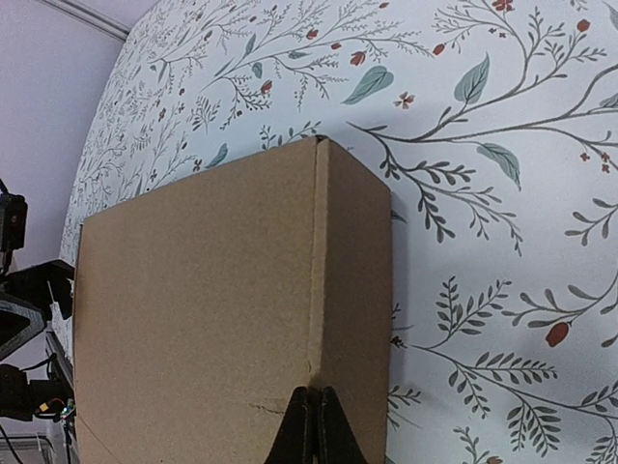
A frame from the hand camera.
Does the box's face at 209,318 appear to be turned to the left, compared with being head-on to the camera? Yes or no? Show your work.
Normal (right, down, forward): (-0.54, -0.20, -0.82)
Result: yes
